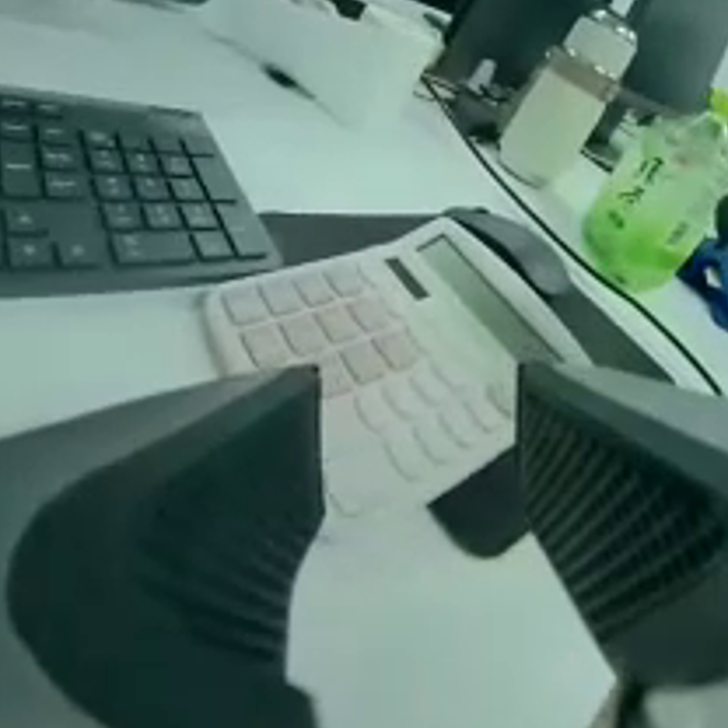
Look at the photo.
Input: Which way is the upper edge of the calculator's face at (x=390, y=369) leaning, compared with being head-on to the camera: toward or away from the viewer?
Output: Away from the viewer
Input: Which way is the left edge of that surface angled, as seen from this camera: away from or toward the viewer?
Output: Toward the viewer
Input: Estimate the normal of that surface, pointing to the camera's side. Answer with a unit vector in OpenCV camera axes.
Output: x=0.29, y=-0.52, z=-0.80
